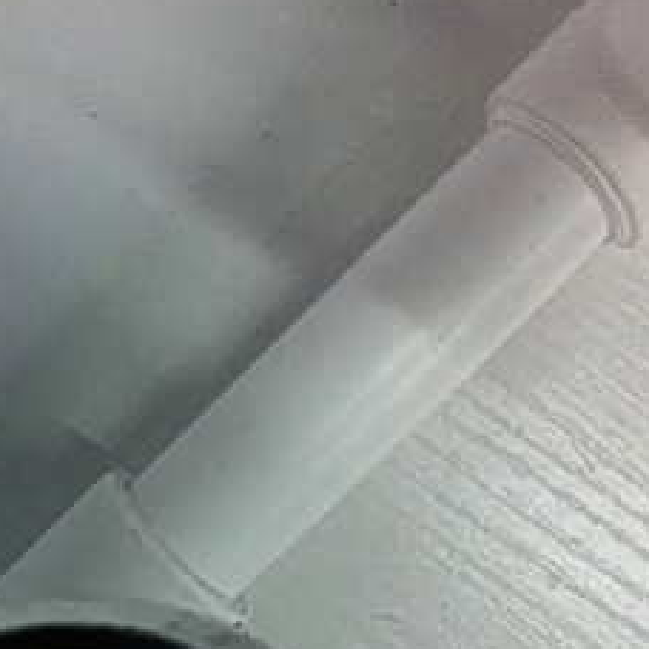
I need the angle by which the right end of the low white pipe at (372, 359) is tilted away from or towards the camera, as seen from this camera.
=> away from the camera by 1°
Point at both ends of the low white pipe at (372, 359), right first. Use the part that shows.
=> (567, 162) and (174, 552)
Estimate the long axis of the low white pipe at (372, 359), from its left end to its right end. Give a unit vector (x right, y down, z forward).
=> [0.71, -0.71, 0.01]
